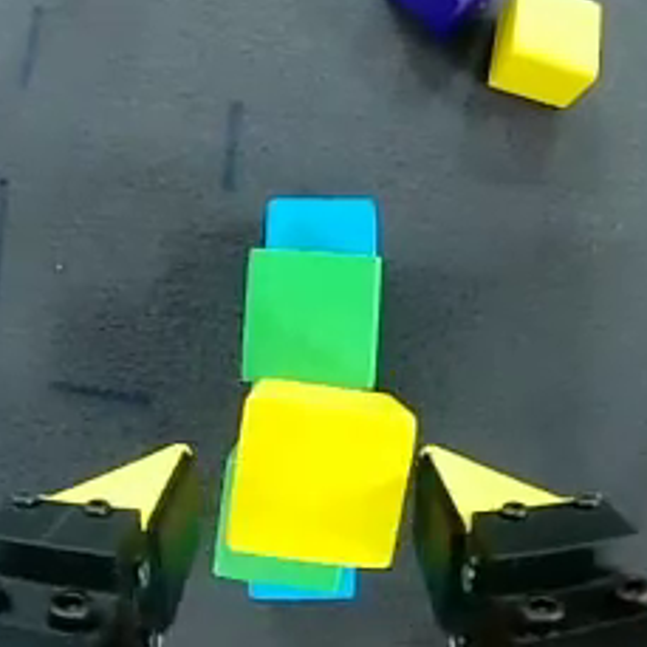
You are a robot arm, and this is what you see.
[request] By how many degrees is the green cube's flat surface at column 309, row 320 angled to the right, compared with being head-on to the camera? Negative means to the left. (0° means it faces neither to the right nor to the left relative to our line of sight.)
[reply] 0
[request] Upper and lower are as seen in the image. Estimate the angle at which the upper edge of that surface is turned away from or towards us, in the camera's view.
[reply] 0°
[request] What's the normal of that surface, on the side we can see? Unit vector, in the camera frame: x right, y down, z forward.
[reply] (0.03, 0.01, -1.00)
